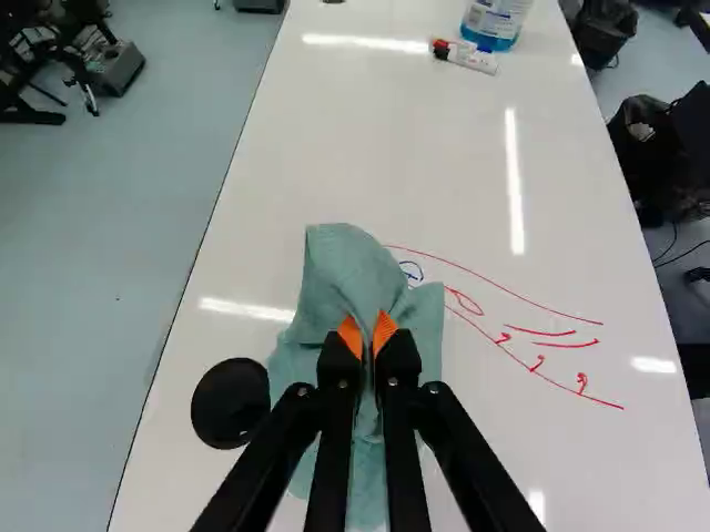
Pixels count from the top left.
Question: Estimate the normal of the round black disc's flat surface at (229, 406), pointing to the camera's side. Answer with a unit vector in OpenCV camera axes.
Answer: (-0.03, -0.45, -0.89)

